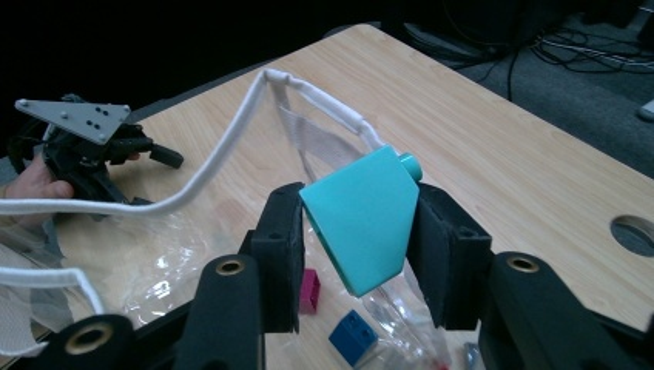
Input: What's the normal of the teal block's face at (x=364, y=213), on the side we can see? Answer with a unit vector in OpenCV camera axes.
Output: [0.02, -0.26, -0.97]
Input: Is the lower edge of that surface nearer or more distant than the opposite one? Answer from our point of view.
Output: Nearer
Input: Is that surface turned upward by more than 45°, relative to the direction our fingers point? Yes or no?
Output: No
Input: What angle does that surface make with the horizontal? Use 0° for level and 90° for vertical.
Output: 24°
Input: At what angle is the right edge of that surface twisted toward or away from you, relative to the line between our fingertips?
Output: 0°
